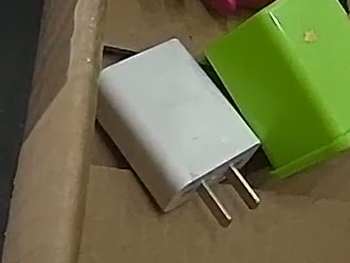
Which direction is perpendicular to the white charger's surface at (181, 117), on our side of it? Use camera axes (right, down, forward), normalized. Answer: (0.22, -0.31, -0.92)
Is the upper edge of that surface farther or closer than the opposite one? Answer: farther
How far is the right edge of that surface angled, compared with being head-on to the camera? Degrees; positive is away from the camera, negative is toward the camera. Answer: 14
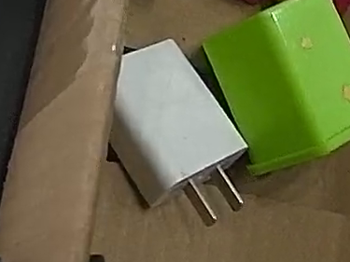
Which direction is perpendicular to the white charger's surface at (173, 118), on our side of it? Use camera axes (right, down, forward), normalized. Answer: (0.33, -0.26, -0.91)
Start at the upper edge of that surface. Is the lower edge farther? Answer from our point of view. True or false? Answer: false
